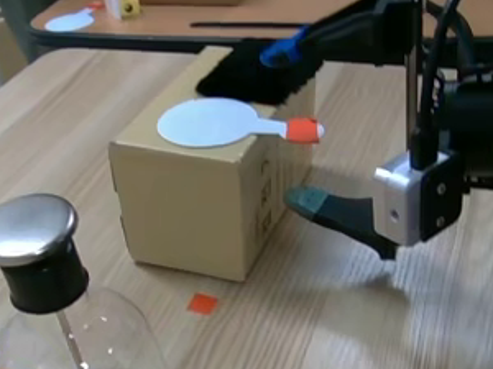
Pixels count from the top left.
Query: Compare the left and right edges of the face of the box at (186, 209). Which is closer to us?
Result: The right edge
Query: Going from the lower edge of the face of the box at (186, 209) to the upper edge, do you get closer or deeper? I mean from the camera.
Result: Closer
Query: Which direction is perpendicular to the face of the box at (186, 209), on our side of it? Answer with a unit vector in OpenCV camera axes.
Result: x=-0.35, y=0.51, z=-0.79
